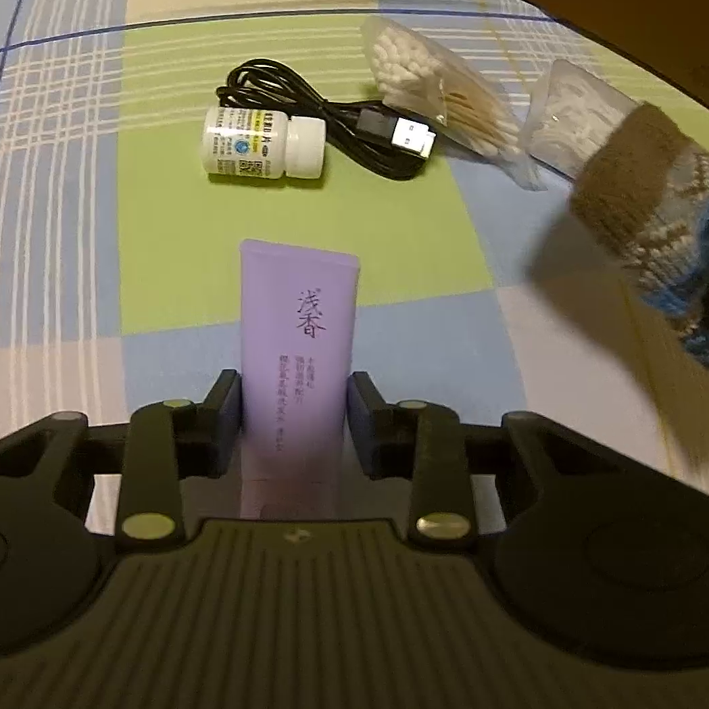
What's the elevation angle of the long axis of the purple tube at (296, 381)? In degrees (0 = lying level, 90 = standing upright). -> 37°
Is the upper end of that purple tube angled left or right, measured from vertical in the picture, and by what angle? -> 2° right
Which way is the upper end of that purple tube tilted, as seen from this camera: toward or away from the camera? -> toward
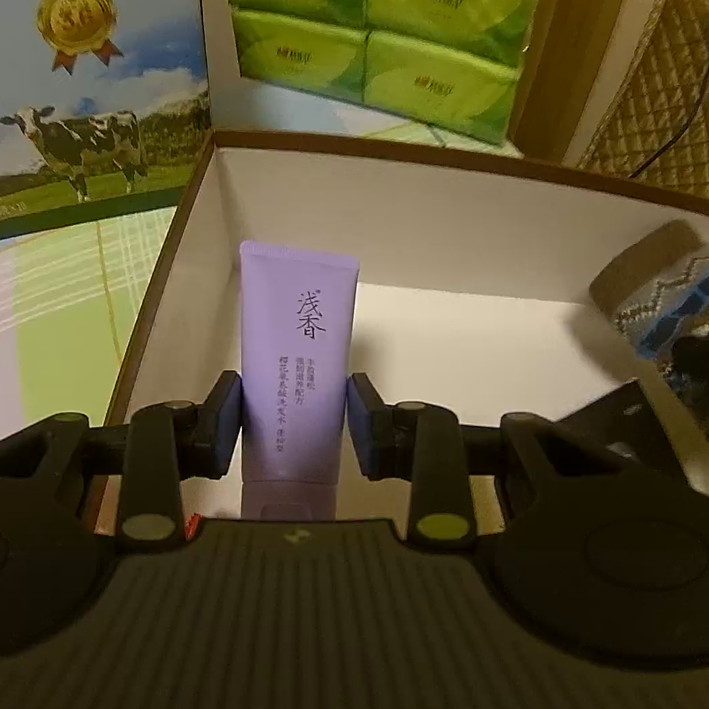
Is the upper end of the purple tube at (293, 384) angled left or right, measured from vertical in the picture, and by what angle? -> 3° right
